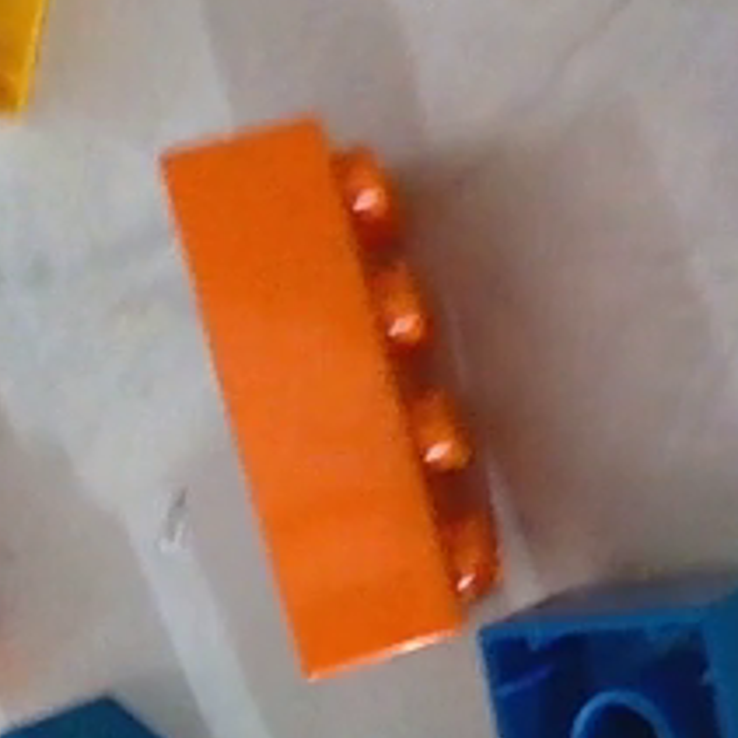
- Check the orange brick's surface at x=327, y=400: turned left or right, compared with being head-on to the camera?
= left
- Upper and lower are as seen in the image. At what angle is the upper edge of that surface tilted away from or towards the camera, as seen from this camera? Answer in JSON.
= {"direction": "away", "degrees": 1}
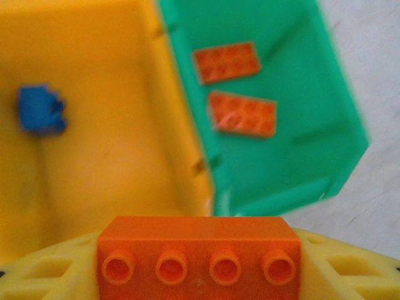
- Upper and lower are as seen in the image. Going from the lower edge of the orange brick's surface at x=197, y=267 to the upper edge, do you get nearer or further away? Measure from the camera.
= nearer
